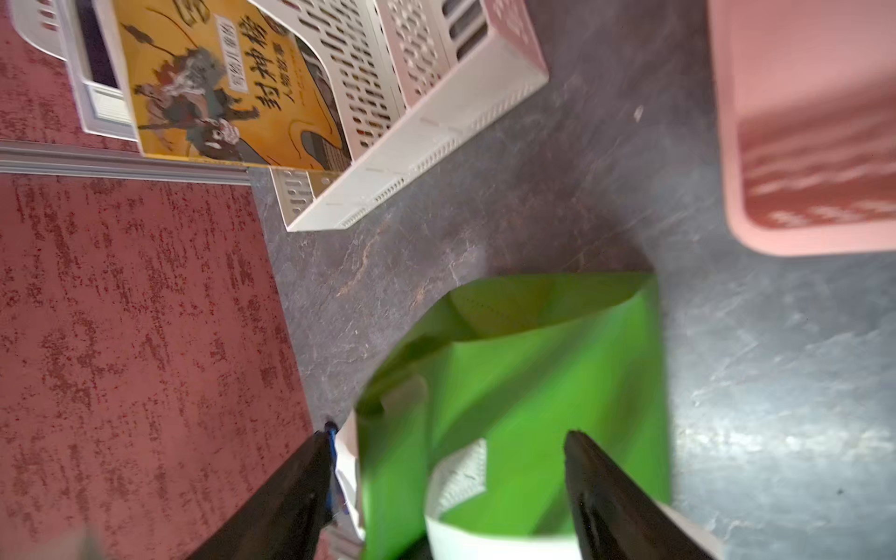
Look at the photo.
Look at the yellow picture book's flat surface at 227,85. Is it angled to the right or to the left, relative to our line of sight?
to the right
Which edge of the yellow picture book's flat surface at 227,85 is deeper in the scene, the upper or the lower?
the upper edge
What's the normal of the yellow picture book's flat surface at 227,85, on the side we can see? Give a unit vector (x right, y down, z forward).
[0.76, -0.17, -0.63]
